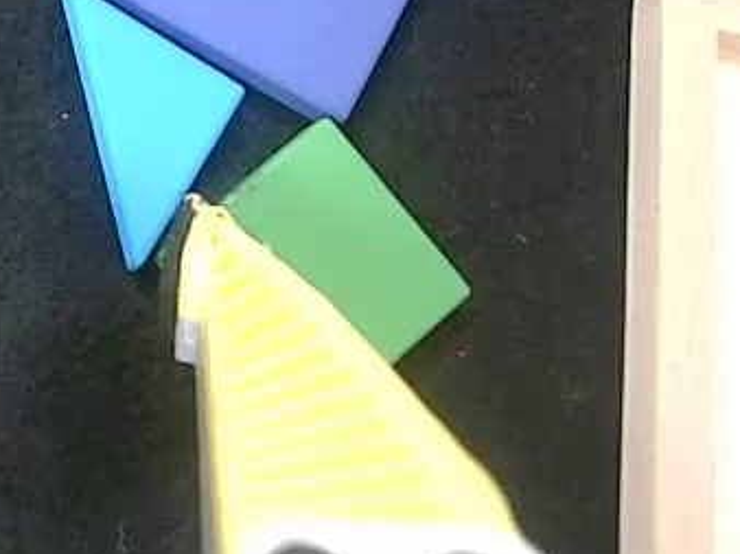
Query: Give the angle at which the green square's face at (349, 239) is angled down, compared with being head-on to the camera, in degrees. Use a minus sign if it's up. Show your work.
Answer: Normal (right, down, forward): x=0.33, y=-0.03, z=-0.94
Result: -4
